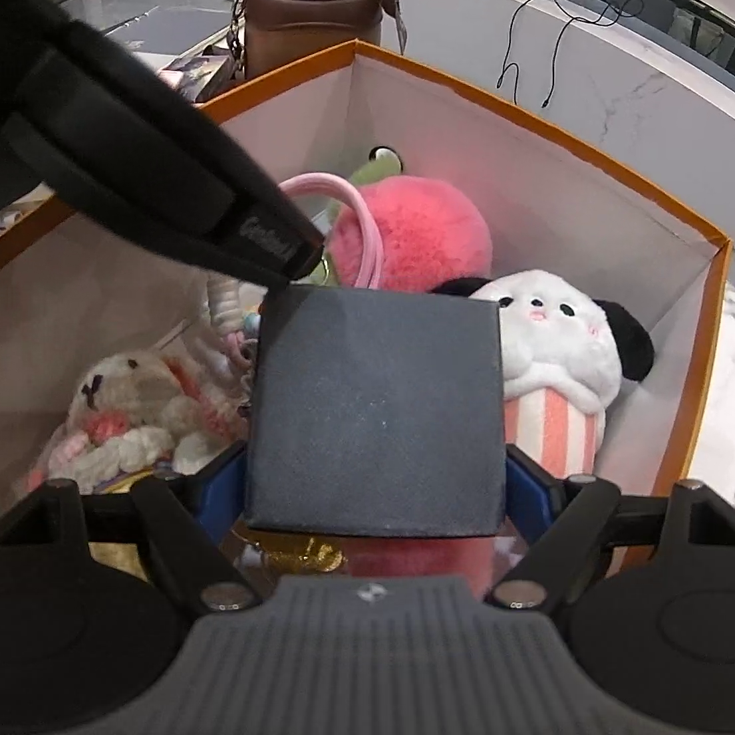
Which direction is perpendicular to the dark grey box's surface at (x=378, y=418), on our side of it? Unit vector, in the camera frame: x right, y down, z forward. (0.04, -0.45, -0.89)
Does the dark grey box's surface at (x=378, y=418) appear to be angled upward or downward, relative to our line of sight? Up.
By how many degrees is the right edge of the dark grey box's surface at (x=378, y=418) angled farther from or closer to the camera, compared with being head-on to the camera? 4° farther.
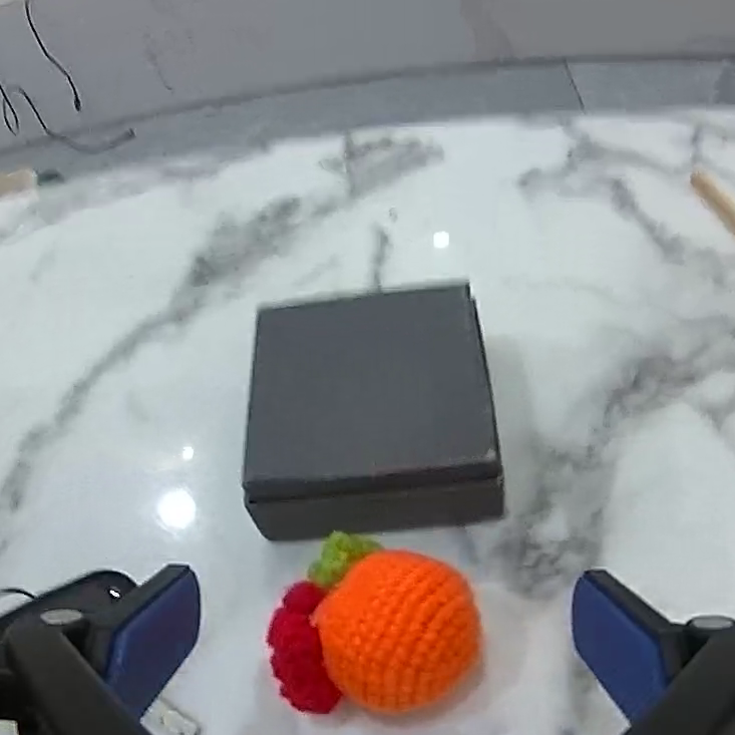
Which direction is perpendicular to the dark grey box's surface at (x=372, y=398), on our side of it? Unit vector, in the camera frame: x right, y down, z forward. (-0.15, -0.64, -0.76)
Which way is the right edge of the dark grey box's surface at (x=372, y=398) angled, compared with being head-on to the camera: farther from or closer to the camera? Closer.
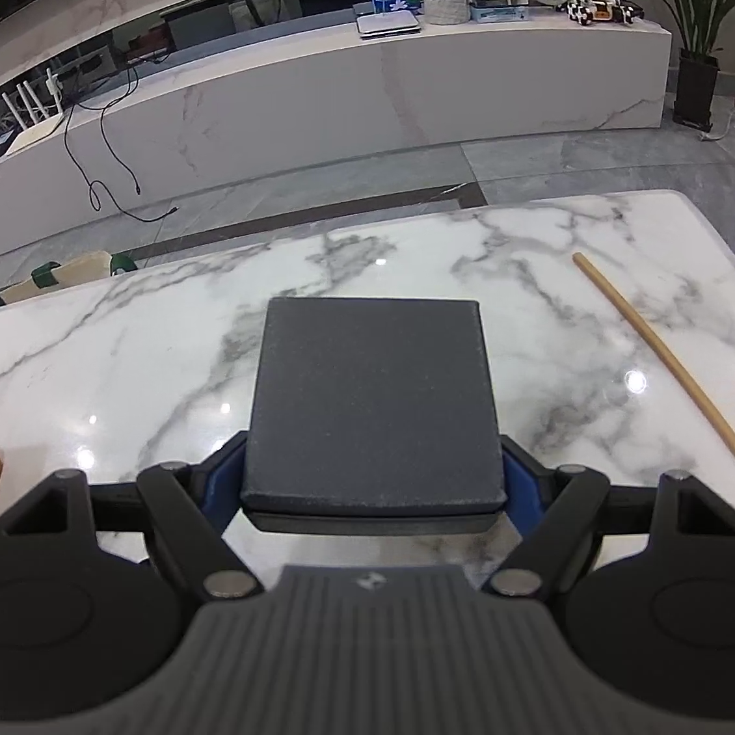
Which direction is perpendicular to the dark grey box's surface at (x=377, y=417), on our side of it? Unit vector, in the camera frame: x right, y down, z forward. (0.01, -0.54, -0.84)
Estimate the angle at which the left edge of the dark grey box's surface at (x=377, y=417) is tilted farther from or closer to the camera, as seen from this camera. 2° closer.
